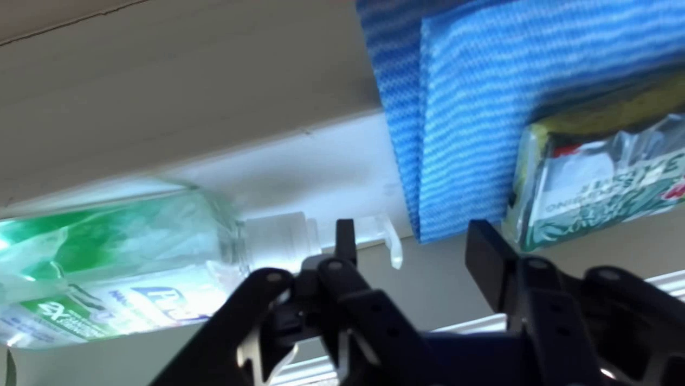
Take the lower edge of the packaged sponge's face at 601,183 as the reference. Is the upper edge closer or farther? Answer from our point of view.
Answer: closer
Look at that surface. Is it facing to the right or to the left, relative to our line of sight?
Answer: right
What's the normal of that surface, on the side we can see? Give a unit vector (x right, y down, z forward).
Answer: x=0.19, y=0.70, z=-0.69
